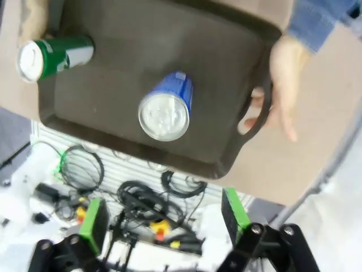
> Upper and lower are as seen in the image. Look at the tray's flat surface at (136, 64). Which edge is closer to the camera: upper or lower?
upper
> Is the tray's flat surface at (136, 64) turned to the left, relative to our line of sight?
yes
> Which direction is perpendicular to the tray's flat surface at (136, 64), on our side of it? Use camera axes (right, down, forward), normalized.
(-0.07, 0.48, -0.88)
